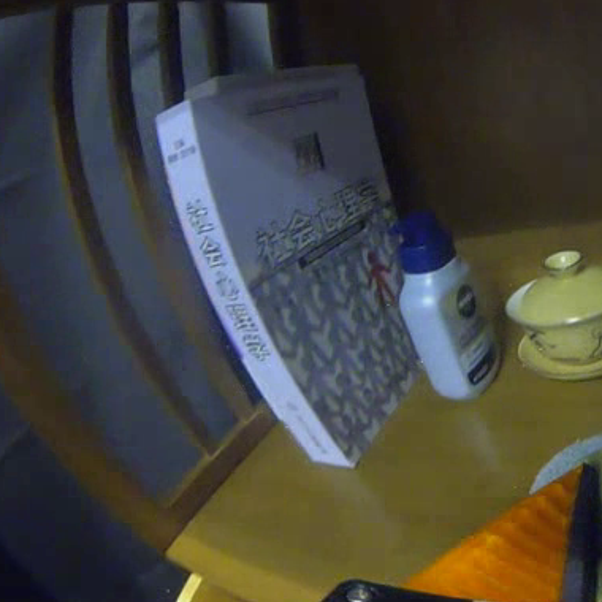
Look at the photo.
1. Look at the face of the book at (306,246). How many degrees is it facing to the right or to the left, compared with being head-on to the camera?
47° to the right
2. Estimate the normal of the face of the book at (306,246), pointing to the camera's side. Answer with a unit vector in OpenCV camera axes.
[0.71, -0.06, -0.70]
